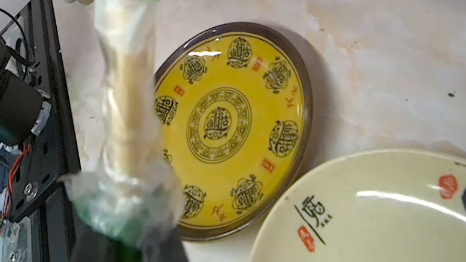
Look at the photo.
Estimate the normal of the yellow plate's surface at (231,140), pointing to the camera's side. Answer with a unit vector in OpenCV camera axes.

(-0.51, -0.41, -0.76)

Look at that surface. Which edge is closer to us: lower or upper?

lower

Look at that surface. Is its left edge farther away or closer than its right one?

farther away

